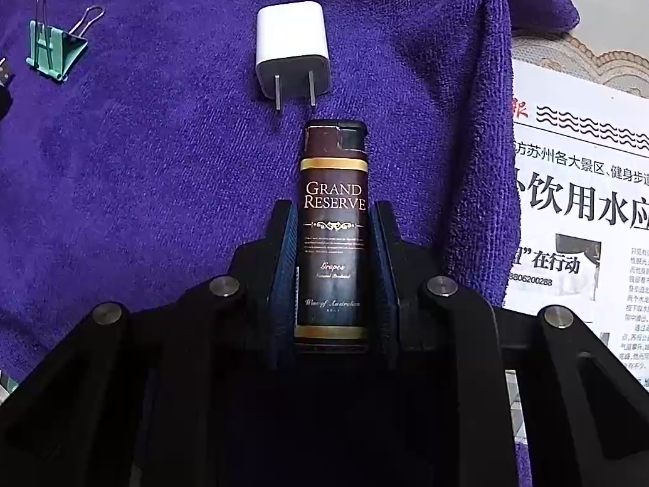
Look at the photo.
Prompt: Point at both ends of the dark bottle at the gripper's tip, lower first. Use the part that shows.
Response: (331, 341) and (333, 120)

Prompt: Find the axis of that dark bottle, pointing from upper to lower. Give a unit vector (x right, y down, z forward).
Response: x=-0.02, y=0.98, z=-0.21

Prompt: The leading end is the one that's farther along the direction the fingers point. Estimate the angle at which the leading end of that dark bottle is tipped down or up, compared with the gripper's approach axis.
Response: up by 44 degrees

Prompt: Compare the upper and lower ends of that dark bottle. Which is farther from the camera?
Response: upper

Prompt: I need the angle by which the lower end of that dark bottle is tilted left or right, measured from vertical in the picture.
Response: left by 1 degree

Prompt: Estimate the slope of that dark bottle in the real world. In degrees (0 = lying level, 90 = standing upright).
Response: 0 degrees

